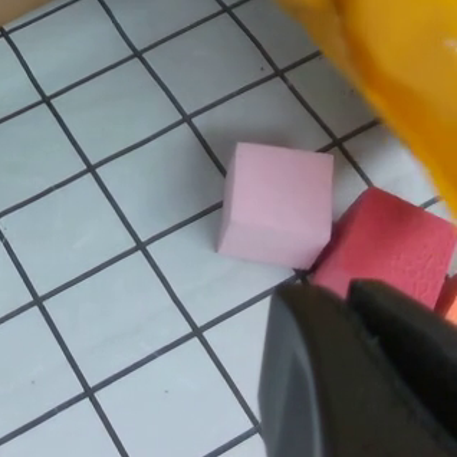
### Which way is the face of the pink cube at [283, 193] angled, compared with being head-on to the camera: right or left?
right

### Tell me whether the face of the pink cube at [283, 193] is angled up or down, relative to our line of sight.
up

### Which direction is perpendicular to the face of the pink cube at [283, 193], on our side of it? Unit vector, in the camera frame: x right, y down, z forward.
x=0.17, y=-0.35, z=-0.92

